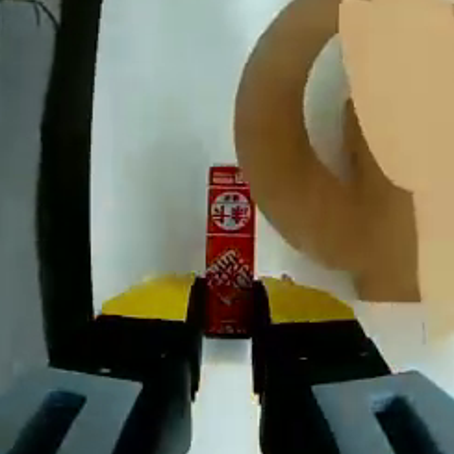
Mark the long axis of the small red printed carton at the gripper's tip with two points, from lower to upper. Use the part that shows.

(230,336) and (230,165)

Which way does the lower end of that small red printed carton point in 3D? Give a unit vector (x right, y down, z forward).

(0.00, 0.99, -0.10)

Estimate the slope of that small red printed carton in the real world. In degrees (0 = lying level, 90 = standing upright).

1°

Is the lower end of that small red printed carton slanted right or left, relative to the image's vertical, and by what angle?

0°

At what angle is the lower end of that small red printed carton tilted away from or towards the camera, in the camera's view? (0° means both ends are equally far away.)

towards by 2°

